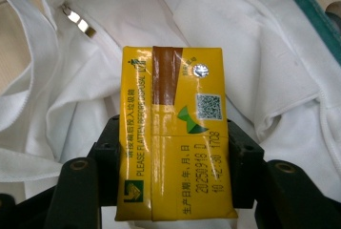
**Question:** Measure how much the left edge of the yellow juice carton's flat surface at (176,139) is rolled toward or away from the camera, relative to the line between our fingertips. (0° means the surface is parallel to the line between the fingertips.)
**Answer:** Away from the camera by 1 deg

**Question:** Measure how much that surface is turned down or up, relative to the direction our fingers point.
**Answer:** Up by 29 deg

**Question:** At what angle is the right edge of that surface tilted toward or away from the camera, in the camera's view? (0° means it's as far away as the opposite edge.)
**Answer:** Away from the camera by 7 deg

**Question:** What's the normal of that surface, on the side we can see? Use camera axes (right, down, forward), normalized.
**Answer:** [0.10, -0.19, -0.98]

